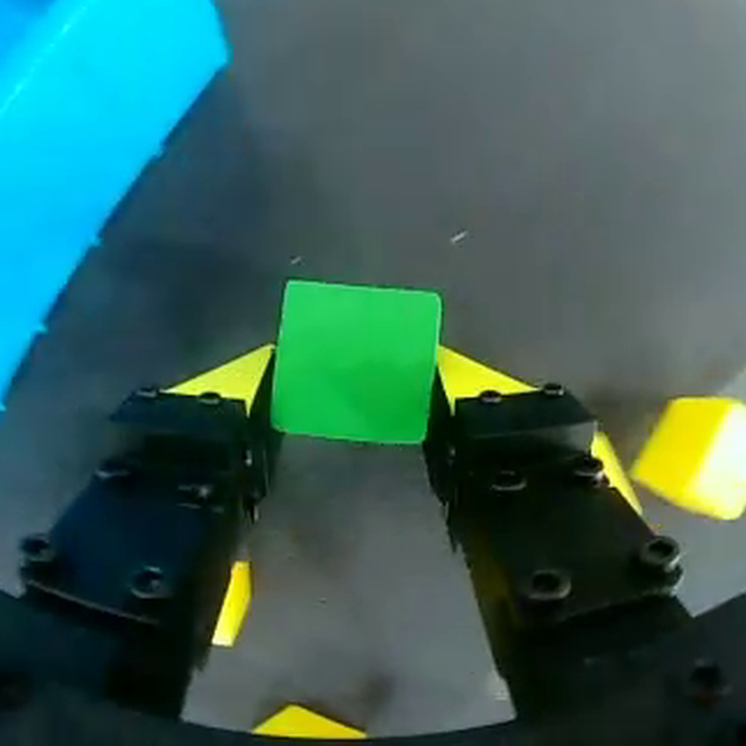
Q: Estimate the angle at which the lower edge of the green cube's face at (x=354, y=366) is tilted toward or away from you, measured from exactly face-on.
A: away by 7 degrees
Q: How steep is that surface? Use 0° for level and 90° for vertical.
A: 4 degrees
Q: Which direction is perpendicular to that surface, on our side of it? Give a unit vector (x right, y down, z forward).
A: (0.02, 0.14, -0.99)
